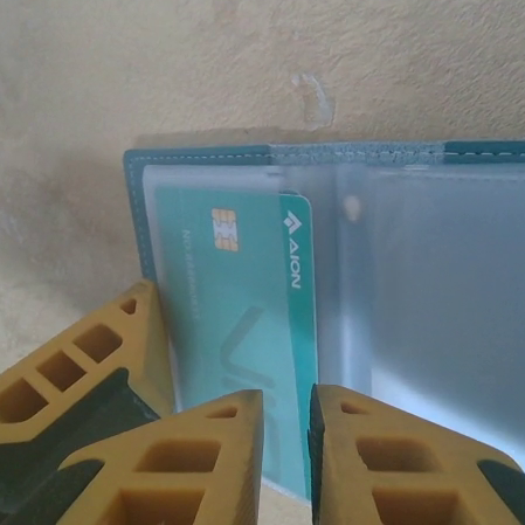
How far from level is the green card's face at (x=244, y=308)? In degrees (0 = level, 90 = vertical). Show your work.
Normal (right, down, forward): (-0.61, 0.28, -0.74)
Up: (-0.60, 0.28, -0.75)
Result: 1 degree.
